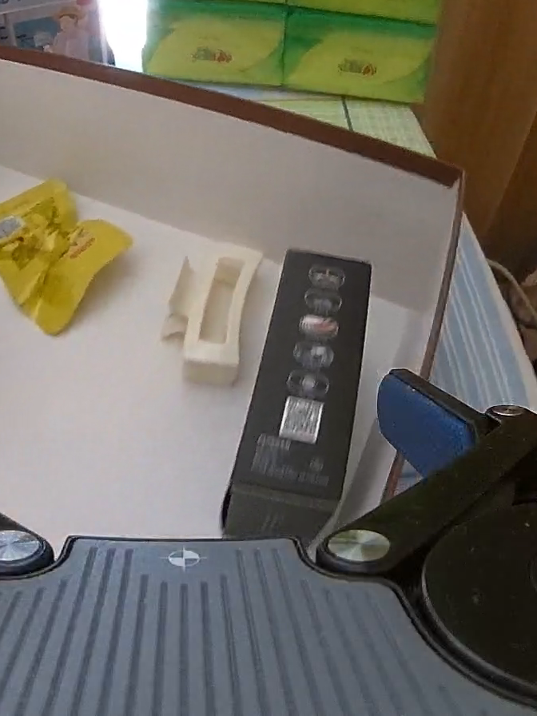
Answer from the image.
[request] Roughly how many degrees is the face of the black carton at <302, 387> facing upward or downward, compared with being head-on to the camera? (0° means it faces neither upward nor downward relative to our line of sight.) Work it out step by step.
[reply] Normal (right, down, forward): (0.09, -0.52, -0.85)
Result: 29° up.
